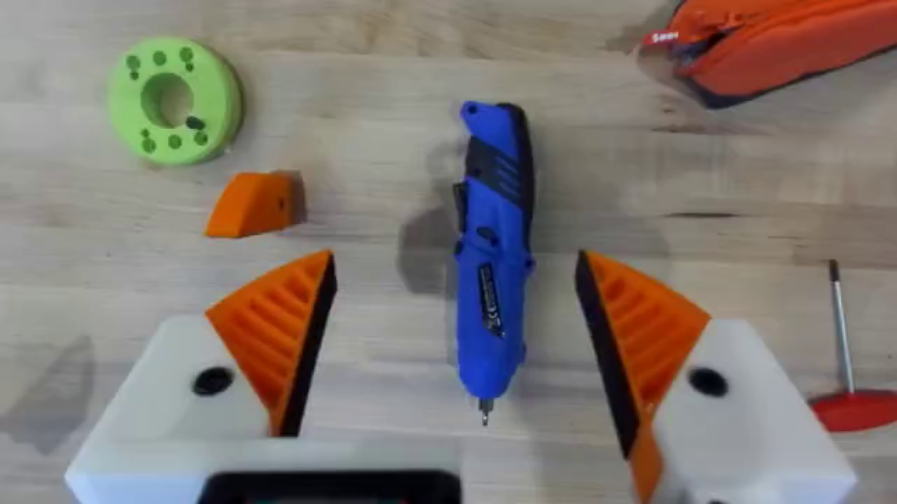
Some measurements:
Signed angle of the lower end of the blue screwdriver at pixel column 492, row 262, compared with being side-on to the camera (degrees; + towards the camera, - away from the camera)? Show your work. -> Ends: lower column 485, row 424; upper column 500, row 103
Axis, upper to lower (right, down, forward): x=-0.04, y=1.00, z=0.08
Result: -6
